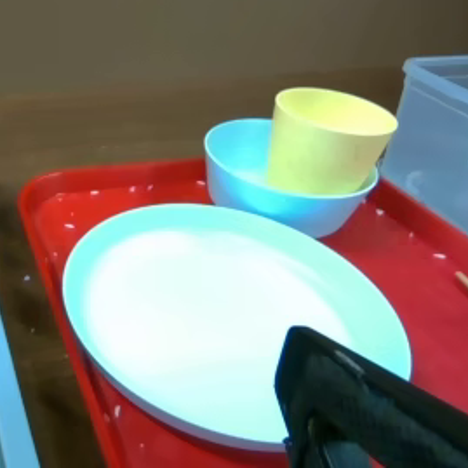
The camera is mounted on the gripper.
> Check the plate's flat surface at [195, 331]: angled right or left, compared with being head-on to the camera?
Right.
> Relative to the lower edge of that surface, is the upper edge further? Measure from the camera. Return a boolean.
True
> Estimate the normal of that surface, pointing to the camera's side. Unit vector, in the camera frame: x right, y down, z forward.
(0.22, -0.80, -0.56)
